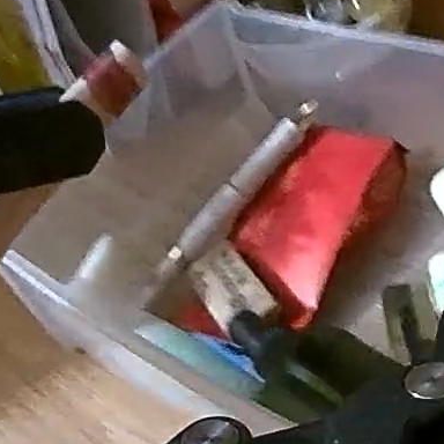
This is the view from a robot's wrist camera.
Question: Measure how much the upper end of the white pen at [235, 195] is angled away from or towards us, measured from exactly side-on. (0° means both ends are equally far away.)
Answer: 8 deg away from us

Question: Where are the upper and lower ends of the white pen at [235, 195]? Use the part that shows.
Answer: [317, 103] and [156, 288]

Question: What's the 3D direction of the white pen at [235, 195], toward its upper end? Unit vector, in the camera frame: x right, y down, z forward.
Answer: x=0.66, y=-0.74, z=0.09

